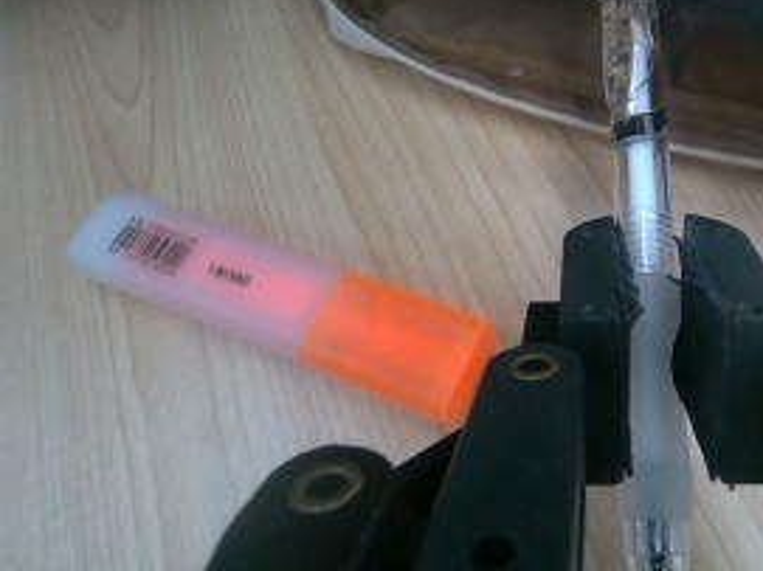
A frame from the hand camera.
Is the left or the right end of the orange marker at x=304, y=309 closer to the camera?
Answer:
Right.
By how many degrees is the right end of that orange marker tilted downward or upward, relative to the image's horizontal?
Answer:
Down by 22 degrees.
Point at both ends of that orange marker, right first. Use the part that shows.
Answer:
x=482, y=379 and x=83, y=222
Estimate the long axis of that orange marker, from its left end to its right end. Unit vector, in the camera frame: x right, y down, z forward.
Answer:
(0.80, 0.32, -0.51)
